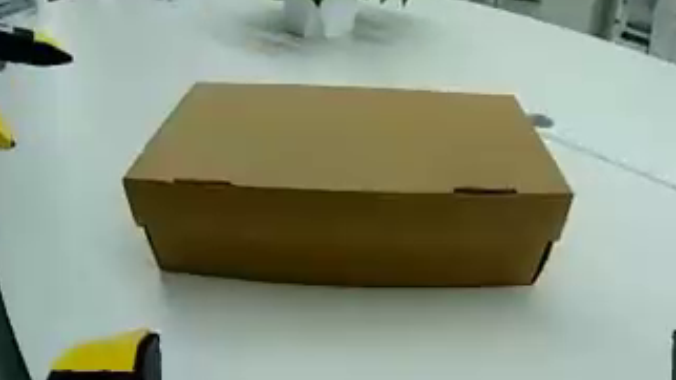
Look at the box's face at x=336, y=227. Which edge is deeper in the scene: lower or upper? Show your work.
Normal (right, down, forward): (-0.08, 0.63, -0.77)
Result: Lower.
